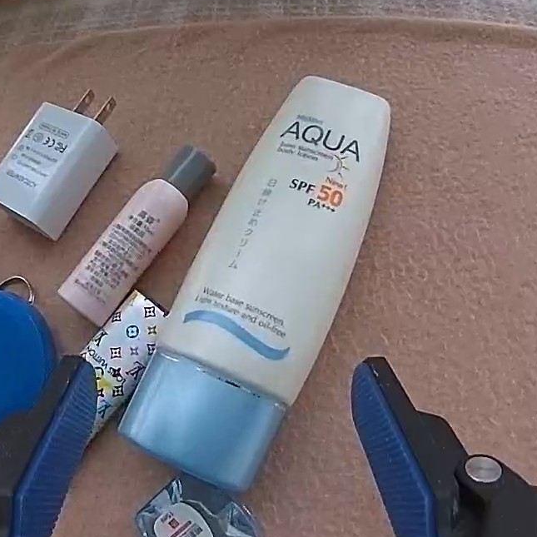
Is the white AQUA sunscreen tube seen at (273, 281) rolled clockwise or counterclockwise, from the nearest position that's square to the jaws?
Clockwise
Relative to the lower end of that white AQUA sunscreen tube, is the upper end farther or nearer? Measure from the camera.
Farther
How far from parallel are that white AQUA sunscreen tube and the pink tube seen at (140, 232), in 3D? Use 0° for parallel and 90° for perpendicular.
10°
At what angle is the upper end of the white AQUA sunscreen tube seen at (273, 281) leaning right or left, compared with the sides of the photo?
Right by 24°
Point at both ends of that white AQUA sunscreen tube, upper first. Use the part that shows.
(354, 86) and (185, 473)
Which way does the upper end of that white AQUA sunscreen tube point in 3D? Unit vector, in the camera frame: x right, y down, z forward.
(0.38, -0.87, 0.32)
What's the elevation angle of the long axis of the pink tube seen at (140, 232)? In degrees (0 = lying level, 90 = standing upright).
4°
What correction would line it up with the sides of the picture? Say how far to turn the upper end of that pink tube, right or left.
Turn it left by 38°
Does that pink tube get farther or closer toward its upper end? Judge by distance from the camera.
Farther
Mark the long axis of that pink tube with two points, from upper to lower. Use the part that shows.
(203, 152) and (78, 312)
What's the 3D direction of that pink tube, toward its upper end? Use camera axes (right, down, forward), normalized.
(0.53, -0.79, 0.30)
